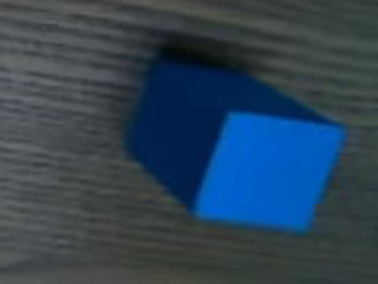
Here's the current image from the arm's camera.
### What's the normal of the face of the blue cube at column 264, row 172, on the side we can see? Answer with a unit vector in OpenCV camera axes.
[0.52, 0.44, -0.73]

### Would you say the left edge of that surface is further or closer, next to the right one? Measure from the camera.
closer

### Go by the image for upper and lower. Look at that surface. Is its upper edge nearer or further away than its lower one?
nearer

